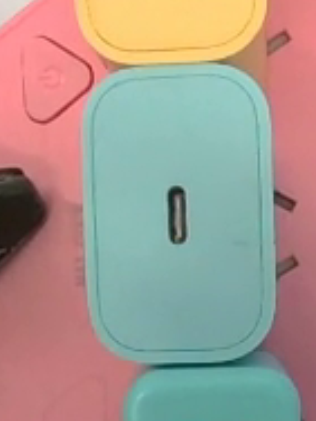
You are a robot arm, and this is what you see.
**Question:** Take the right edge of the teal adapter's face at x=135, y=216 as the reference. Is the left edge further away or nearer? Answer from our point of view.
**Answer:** further away

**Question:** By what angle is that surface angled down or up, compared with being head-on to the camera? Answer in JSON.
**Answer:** {"direction": "up", "degrees": 3}

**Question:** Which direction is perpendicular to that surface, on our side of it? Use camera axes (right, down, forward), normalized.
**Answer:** [-0.15, -0.06, -0.99]

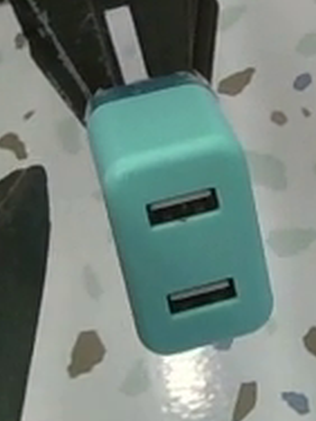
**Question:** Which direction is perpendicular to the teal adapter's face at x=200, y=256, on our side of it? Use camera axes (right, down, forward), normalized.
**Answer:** [0.10, 0.39, -0.92]

